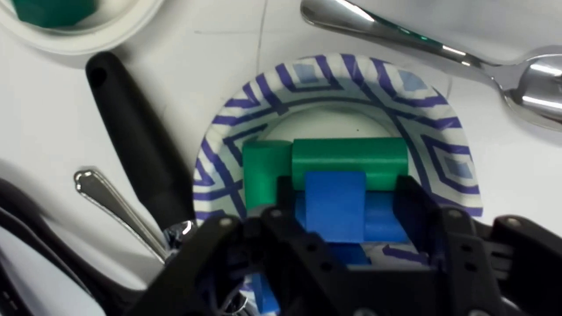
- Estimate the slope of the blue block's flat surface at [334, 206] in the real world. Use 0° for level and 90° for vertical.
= 12°
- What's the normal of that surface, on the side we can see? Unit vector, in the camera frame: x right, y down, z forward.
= (-0.04, 0.01, -1.00)
